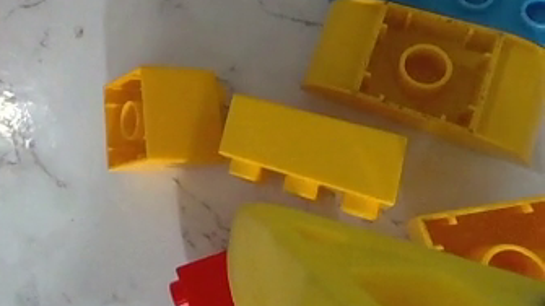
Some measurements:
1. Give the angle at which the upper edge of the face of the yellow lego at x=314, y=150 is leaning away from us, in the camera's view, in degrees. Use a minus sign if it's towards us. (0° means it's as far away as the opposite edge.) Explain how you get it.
Normal (right, down, forward): (-0.07, -0.09, -0.99)
Result: 6
